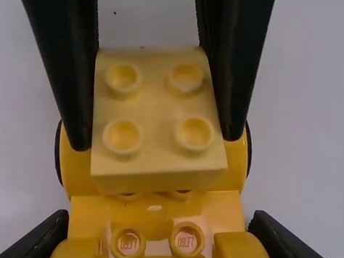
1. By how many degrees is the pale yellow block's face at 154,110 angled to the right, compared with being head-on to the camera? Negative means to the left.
0
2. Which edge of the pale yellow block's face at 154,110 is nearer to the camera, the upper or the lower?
Lower
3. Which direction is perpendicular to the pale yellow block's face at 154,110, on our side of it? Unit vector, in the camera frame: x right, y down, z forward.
x=0.06, y=-0.39, z=-0.92
